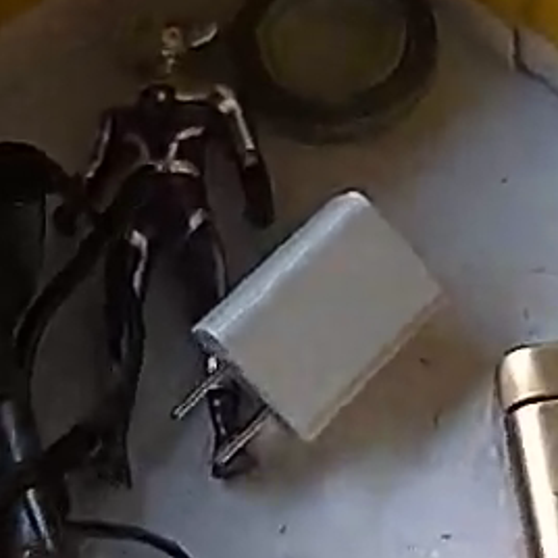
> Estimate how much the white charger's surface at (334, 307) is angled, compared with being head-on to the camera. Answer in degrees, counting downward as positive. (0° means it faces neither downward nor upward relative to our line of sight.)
5
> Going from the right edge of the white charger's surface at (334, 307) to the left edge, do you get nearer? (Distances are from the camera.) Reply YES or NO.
YES
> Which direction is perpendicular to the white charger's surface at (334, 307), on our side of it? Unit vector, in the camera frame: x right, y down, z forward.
[0.30, 0.06, -0.95]
